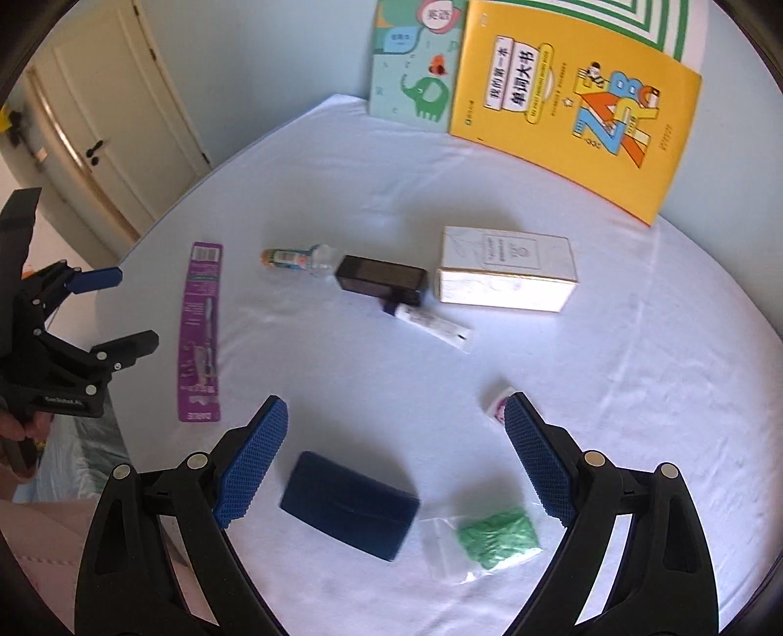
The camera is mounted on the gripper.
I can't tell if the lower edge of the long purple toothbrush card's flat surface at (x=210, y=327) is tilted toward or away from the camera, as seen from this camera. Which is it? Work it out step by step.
Normal (right, down, forward): x=0.49, y=-0.57, z=-0.66
Result: toward
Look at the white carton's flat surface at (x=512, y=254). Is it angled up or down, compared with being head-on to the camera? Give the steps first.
Normal (right, down, forward): x=-0.14, y=-0.45, z=-0.88
Result: up
